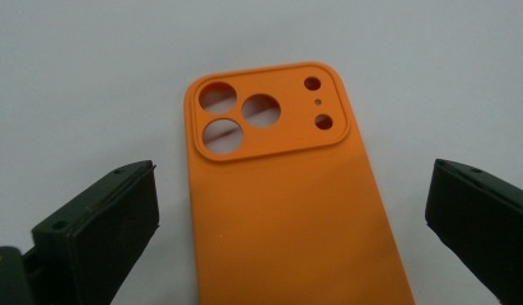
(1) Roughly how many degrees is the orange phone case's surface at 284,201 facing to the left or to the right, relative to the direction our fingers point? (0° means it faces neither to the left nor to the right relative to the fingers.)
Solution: to the right by 1°
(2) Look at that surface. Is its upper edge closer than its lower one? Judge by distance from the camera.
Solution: no
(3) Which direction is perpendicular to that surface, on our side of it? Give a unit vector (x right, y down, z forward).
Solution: [0.01, -0.33, -0.94]
